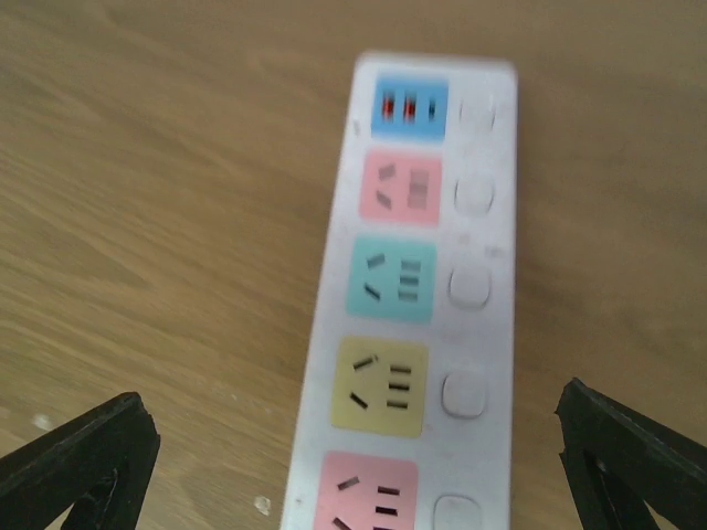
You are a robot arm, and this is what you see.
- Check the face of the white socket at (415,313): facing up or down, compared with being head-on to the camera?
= up
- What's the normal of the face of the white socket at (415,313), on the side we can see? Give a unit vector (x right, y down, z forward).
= (-0.02, -0.33, -0.94)
